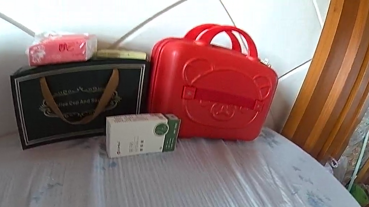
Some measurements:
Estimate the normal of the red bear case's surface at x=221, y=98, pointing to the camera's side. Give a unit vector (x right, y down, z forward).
(0.36, 0.30, -0.88)

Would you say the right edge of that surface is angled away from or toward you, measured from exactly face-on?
Away from me.

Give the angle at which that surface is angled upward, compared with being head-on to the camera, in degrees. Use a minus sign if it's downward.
-20

